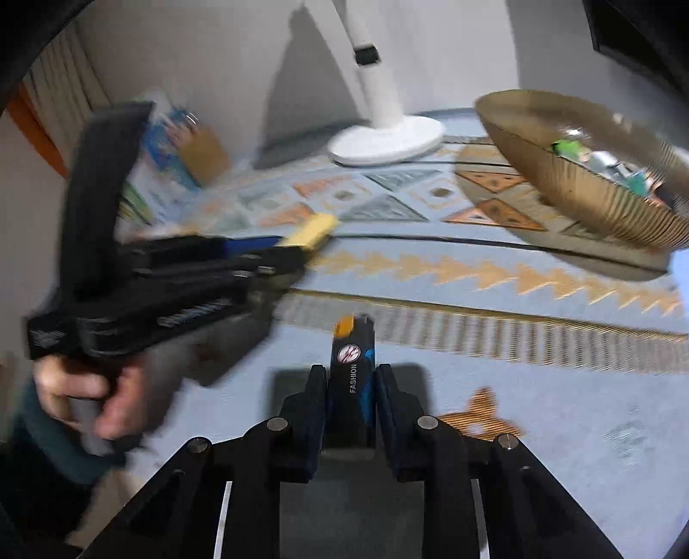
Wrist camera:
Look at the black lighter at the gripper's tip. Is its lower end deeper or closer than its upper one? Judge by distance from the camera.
closer
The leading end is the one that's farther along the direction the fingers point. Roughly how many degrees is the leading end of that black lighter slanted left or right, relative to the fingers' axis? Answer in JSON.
{"direction": "right", "degrees": 6}
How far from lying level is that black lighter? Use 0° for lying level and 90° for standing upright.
10 deg
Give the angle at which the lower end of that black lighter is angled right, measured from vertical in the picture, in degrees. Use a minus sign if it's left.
-5
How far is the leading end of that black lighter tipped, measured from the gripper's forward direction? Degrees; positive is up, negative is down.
29
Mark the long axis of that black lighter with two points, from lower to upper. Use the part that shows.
column 345, row 459 and column 358, row 314
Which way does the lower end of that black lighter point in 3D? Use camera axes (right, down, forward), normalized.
x=-0.09, y=0.63, z=-0.77
